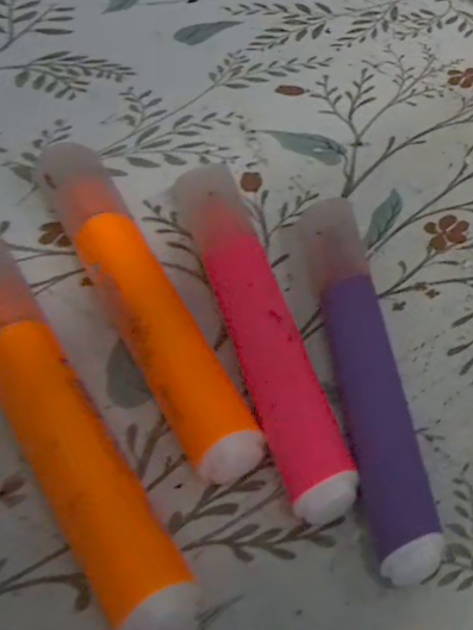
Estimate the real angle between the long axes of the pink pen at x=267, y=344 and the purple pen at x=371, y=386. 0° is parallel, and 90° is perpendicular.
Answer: 7 degrees
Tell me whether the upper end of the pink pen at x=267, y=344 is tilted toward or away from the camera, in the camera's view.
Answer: away
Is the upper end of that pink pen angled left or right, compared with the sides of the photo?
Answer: left
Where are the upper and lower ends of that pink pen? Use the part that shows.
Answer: x=199, y=168 and x=334, y=519
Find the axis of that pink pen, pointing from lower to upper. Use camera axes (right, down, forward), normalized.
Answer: [-0.27, -0.73, 0.63]
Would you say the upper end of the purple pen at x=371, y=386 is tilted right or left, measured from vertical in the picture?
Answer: left
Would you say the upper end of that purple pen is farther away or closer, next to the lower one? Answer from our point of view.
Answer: farther away
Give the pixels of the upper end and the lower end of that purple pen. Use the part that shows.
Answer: x=326, y=199 and x=418, y=582
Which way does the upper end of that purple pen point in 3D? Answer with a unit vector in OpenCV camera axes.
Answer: [-0.15, -0.75, 0.64]
